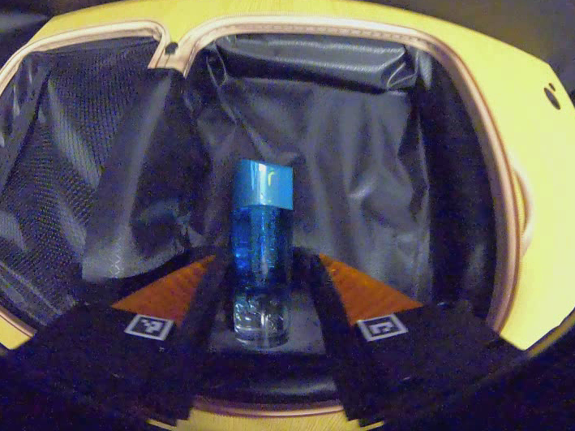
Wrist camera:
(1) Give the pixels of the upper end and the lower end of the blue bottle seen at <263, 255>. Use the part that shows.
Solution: <264, 160> and <262, 347>
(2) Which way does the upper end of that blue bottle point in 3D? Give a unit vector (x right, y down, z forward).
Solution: [0.00, -1.00, 0.09]
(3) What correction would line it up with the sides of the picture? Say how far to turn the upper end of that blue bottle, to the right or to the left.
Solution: turn it left by 1 deg
